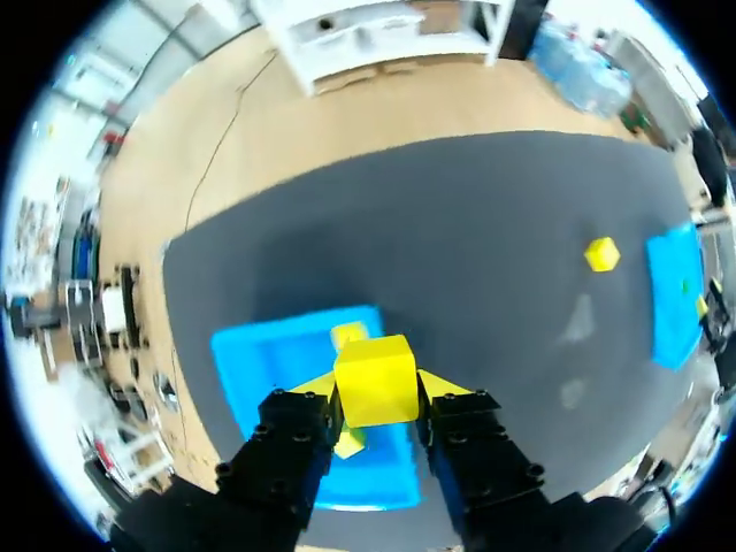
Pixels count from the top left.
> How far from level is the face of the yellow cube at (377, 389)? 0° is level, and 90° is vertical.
9 deg
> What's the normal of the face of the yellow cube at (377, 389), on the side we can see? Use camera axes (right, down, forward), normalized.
(0.00, -0.10, -0.99)
